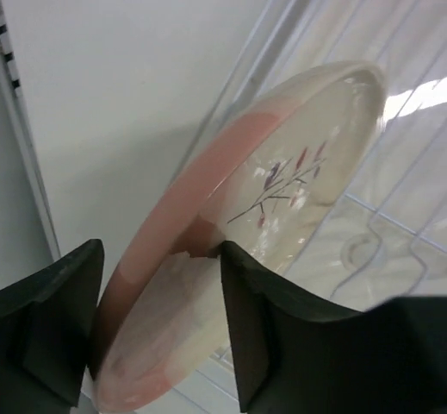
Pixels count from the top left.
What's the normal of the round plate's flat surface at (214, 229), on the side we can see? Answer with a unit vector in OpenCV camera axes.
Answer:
(0.77, 0.53, -0.37)
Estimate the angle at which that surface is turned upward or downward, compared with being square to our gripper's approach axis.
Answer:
1° up
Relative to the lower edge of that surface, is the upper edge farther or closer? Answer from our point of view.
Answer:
Closer
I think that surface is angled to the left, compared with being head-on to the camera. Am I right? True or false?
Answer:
False
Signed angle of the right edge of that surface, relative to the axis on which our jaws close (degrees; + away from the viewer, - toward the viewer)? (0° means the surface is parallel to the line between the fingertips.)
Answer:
45
